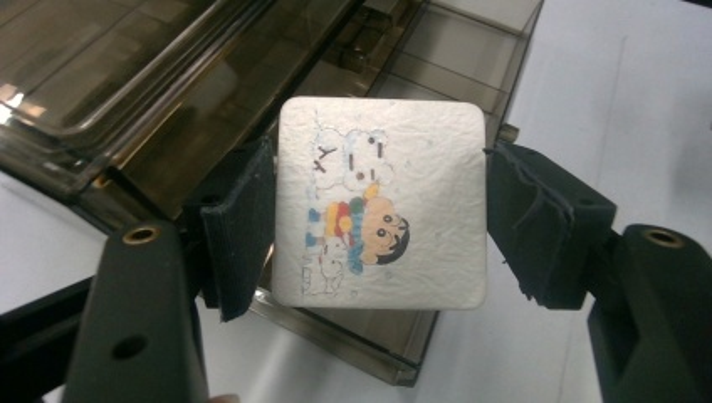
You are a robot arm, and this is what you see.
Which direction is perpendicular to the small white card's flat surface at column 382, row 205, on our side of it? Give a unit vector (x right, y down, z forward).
[0.06, -0.09, -0.99]

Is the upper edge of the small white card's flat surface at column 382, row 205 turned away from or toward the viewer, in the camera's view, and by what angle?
Away from the viewer by 5 deg.

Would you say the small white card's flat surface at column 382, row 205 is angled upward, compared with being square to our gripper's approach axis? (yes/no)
Yes.

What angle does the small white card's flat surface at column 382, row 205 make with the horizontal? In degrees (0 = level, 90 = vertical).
22 deg.

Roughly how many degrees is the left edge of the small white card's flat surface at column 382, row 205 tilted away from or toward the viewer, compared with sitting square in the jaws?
Toward the viewer by 3 deg.

